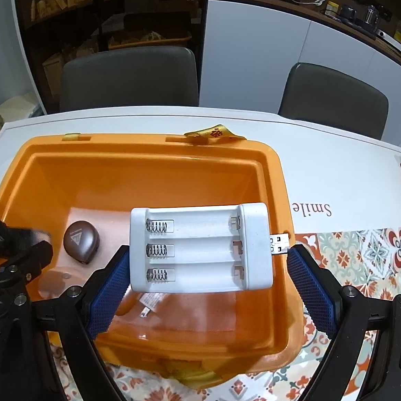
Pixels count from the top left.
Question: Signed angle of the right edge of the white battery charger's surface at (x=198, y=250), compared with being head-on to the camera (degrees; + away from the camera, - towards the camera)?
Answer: 0

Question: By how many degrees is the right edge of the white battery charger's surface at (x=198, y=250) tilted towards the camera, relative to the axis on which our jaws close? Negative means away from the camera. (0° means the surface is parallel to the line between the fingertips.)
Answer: -3

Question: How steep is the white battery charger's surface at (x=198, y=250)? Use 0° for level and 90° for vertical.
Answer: 16 degrees.

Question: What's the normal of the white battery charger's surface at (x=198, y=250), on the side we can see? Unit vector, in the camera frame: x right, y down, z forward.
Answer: x=0.01, y=-0.26, z=-0.96

